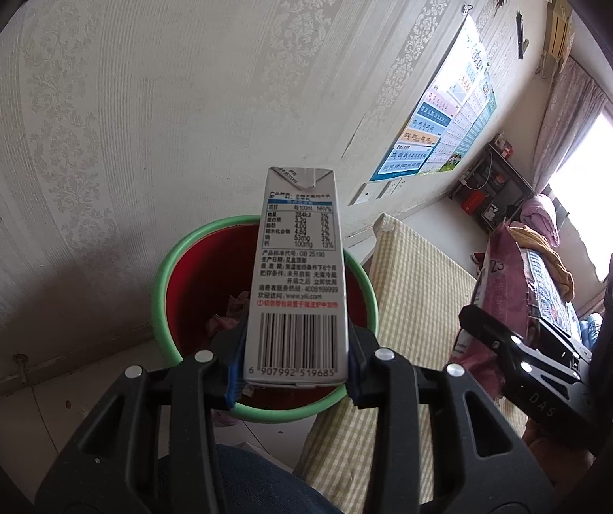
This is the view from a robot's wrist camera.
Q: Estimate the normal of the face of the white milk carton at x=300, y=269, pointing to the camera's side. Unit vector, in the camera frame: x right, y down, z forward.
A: x=0.04, y=-0.42, z=-0.90
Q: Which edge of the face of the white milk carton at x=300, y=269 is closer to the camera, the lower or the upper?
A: lower
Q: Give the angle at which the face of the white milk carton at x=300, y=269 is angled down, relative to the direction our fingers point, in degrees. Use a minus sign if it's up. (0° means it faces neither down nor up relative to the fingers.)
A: -43
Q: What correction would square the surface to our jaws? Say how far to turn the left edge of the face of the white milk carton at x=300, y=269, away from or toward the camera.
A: turn it toward the camera by 1 degree
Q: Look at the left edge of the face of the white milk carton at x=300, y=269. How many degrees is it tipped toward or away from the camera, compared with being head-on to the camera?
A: toward by 1 degree
